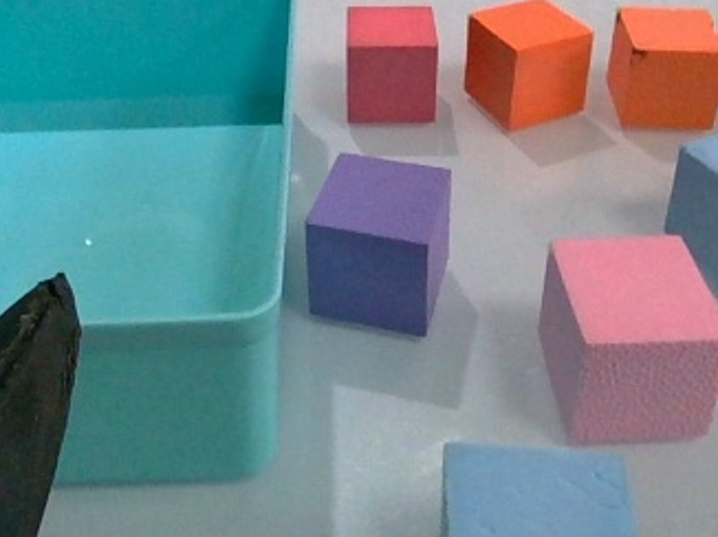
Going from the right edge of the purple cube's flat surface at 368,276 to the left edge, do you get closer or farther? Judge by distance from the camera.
farther

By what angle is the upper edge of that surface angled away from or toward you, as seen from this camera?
toward me by 45 deg

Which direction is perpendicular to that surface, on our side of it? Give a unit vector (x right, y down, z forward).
[-0.26, 0.67, -0.69]

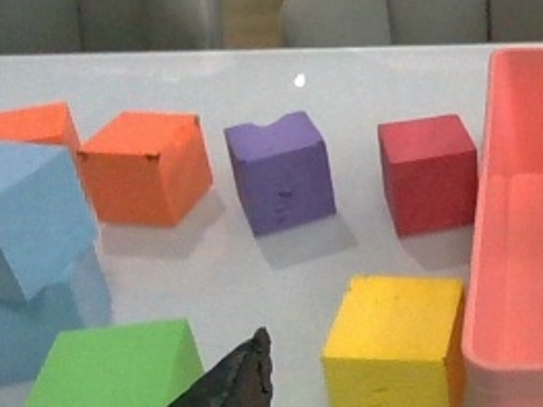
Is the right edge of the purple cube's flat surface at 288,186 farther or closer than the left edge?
farther

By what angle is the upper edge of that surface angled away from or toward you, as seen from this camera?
toward me by 33 deg

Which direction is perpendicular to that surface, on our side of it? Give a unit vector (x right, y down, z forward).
[0.23, 0.54, -0.81]

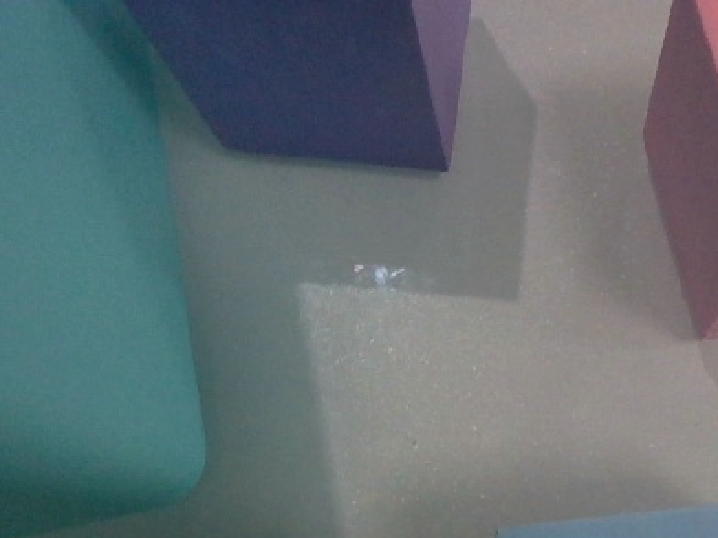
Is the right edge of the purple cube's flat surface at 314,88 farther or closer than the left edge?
closer

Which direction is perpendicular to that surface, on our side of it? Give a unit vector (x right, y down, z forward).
[-0.14, 0.93, -0.35]

